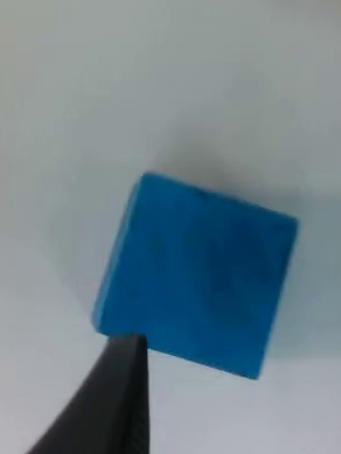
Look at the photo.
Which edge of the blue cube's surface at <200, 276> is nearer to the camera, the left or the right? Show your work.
Normal (right, down, forward): (0.12, -0.06, -0.99)
Result: Left.
